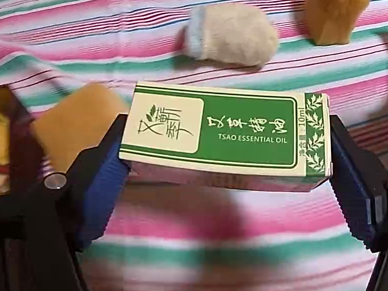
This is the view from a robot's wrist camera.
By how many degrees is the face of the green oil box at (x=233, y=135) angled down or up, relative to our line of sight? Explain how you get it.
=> Normal (right, down, forward): [-0.14, -0.30, -0.94]
Result: 19 deg up
